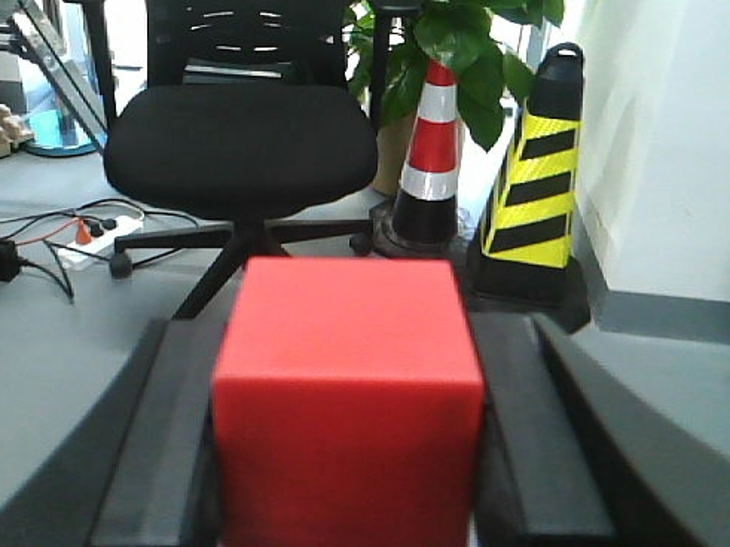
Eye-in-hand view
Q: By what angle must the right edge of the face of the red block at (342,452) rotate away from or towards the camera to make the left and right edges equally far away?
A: Turn it towards the camera by 1 deg
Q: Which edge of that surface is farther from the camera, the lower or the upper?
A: Lower
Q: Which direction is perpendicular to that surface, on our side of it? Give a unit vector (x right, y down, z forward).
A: [0.04, 0.50, -0.87]
